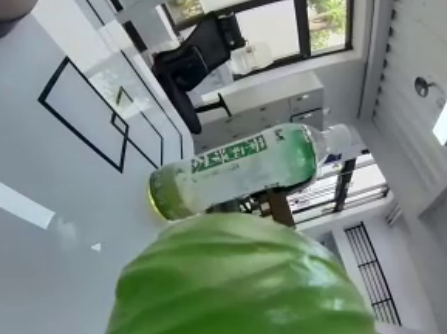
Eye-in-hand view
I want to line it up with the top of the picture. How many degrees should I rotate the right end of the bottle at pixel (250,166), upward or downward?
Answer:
turn it 18° down
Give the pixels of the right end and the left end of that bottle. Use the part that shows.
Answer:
(351,136) and (151,200)
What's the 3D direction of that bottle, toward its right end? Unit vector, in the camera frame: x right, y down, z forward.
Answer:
[0.94, -0.32, -0.12]
